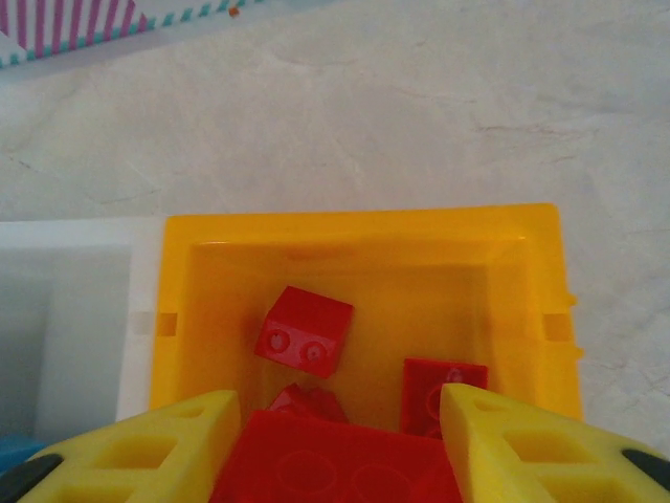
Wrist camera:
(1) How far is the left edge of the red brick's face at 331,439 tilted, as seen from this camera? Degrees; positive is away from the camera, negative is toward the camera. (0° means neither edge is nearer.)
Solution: -2
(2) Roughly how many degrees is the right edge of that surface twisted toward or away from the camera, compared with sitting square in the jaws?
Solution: 3 degrees away from the camera
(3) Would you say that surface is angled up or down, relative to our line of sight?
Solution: up
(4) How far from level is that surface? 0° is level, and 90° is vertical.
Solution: 54 degrees
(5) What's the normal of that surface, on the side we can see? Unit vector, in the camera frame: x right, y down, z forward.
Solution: [0.04, -0.90, -0.43]
